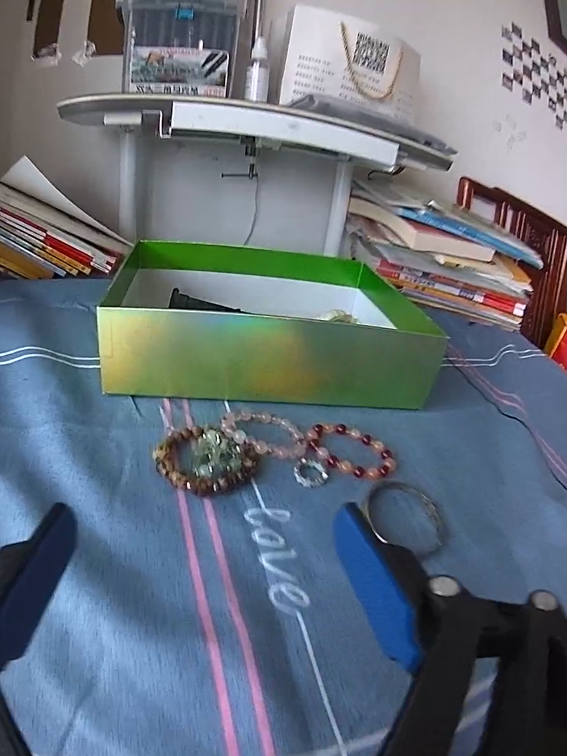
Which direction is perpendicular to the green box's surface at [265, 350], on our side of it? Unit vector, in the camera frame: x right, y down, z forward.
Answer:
[0.18, 0.56, -0.81]
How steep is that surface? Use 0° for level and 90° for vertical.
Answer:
90 degrees
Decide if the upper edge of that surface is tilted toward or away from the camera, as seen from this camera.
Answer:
Toward the camera
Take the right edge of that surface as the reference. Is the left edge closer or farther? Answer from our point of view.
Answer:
Closer
